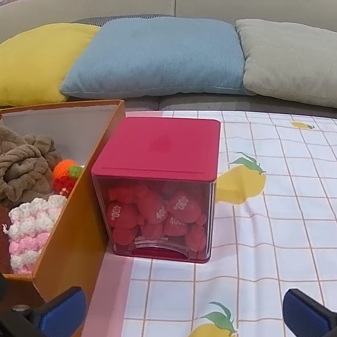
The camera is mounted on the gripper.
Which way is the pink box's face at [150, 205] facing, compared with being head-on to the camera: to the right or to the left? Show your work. Normal (right, down, forward): (-0.17, 0.51, -0.84)
Result: To the left
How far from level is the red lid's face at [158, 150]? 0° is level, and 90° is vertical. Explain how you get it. Normal (right, down, forward): (-0.04, -0.80, -0.59)
Up: (-0.05, -0.81, -0.59)
Result: 1°
